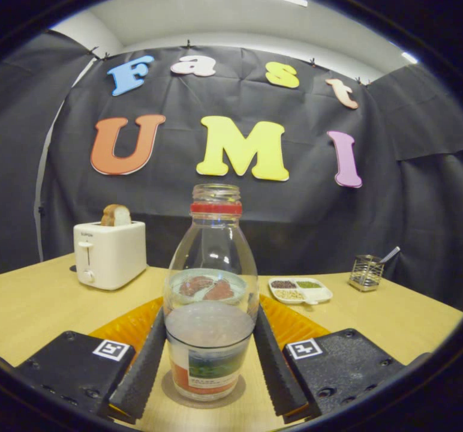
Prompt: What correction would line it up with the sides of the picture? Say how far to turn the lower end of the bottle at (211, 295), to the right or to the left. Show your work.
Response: Ends: lower (200, 400); upper (220, 184)
Result: turn it to the right by 5°

